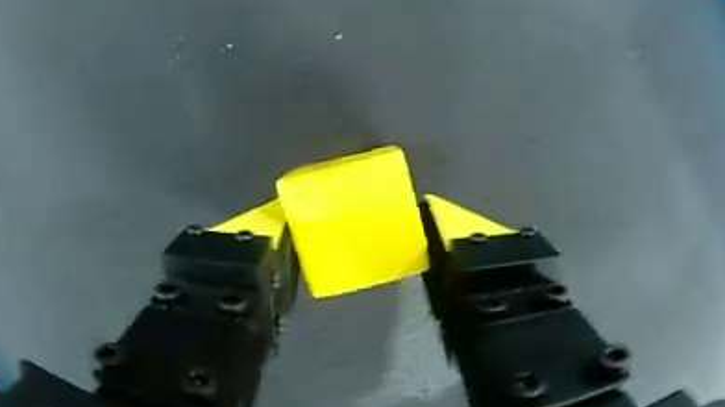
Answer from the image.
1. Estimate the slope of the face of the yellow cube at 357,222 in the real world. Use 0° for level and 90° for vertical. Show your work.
Normal (right, down, forward): (0.05, 0.24, -0.97)
Up: (0.07, 0.20, -0.98)
Result: 2 degrees
